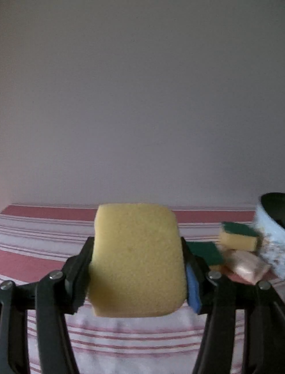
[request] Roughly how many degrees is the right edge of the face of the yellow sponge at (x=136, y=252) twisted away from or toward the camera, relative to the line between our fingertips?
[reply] away from the camera by 1°
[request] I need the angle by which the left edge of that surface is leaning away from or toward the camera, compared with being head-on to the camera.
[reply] toward the camera by 2°
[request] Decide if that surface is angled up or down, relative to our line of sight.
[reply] up
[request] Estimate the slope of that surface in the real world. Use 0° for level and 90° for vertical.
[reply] 31°
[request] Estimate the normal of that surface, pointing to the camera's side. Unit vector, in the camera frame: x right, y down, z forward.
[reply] x=0.06, y=-0.64, z=-0.77
